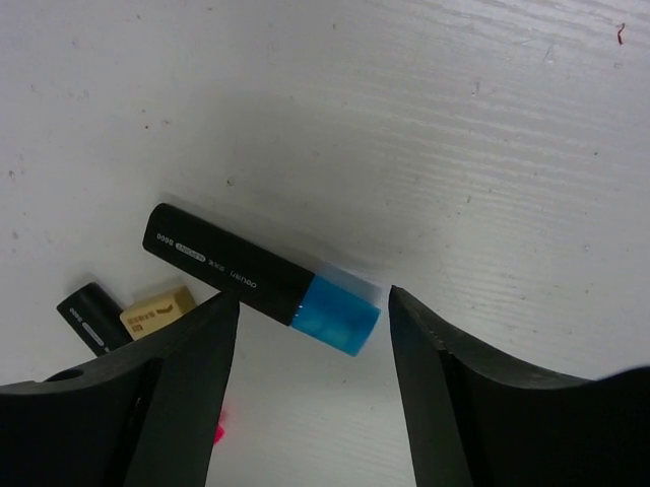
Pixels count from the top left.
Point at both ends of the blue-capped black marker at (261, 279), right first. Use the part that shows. (370, 333) and (146, 222)
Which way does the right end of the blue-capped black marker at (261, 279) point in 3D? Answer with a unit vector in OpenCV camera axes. [0.90, 0.44, -0.01]
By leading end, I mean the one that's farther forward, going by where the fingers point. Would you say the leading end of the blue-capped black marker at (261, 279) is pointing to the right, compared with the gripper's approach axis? No.
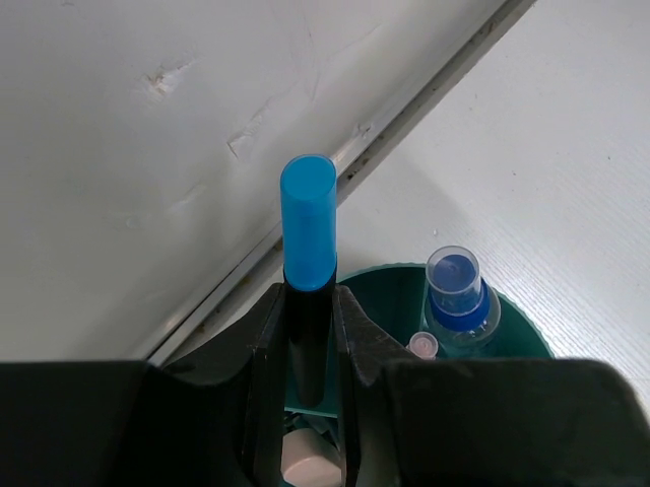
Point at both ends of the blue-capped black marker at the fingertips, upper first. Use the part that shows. (309, 155) and (308, 406)
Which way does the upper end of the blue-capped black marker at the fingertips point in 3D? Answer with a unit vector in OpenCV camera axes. [0.03, -0.76, -0.65]
